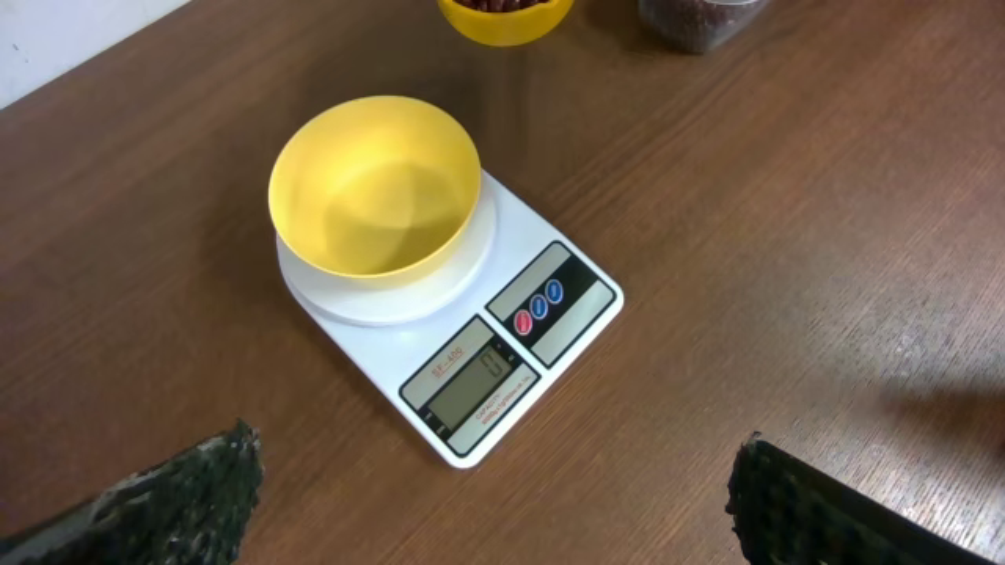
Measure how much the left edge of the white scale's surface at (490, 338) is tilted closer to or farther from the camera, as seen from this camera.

closer by 2°

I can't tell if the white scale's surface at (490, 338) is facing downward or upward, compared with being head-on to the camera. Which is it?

up

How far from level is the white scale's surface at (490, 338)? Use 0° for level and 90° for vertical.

6°

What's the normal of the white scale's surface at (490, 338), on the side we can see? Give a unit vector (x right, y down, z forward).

[0.06, -0.32, -0.94]

